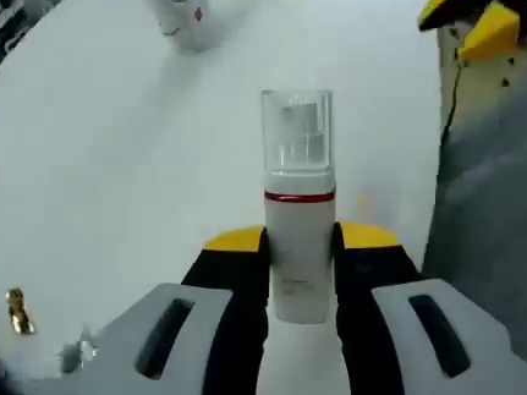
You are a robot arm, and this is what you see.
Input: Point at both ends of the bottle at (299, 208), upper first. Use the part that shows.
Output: (297, 90) and (302, 324)
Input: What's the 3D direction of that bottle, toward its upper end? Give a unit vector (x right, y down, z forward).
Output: [-0.04, -0.93, -0.35]
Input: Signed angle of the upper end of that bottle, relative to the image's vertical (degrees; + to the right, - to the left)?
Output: -1
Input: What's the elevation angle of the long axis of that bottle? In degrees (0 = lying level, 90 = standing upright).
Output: 39°
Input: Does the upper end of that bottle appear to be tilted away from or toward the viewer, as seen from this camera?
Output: toward
